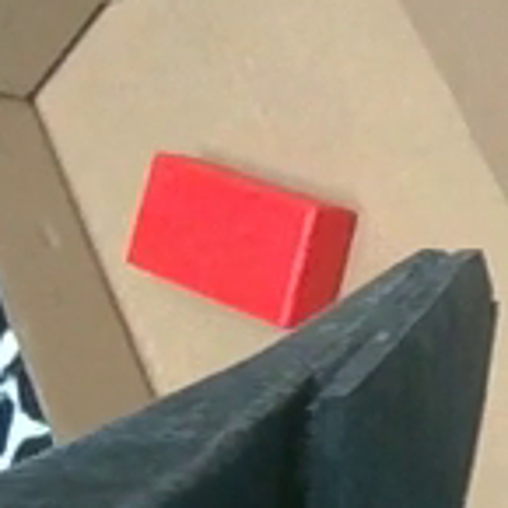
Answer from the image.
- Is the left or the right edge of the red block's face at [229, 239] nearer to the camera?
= the right edge
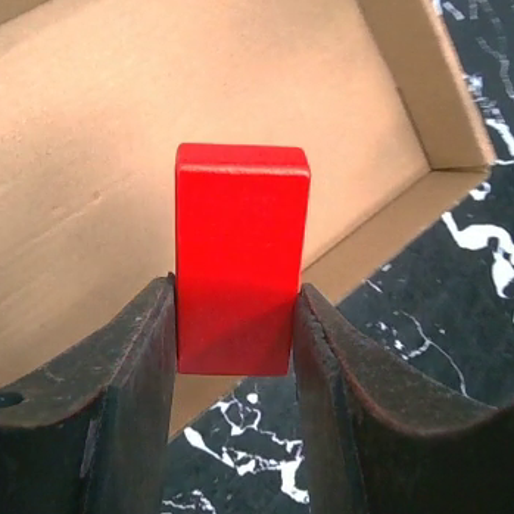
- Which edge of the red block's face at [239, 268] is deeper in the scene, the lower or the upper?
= the lower edge
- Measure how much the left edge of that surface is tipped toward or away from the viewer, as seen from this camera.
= toward the viewer by 2°
